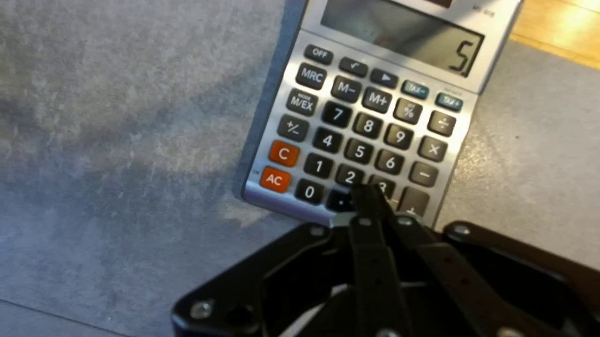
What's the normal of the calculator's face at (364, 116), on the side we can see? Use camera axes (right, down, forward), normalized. (0.03, 0.01, -1.00)
